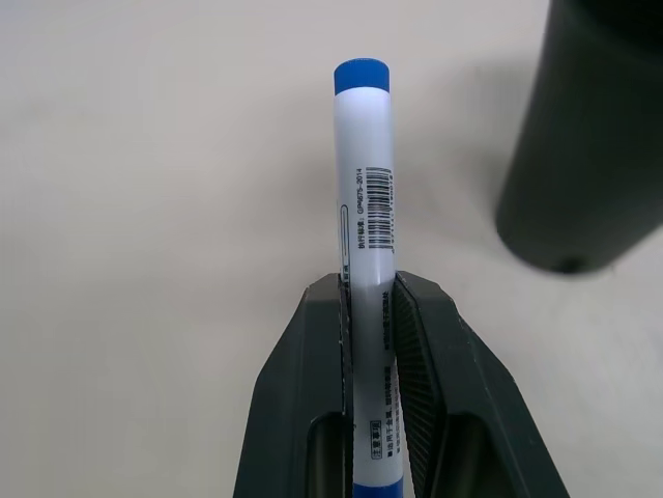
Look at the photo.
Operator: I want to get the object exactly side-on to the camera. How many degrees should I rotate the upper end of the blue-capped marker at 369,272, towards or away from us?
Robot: 0°
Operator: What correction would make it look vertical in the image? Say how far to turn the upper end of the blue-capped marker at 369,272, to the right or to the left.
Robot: turn it right by 3°
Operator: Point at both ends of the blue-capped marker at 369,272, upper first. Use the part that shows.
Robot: 359,59 and 380,497
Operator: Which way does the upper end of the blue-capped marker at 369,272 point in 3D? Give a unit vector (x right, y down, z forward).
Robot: x=-0.04, y=-1.00, z=0.07
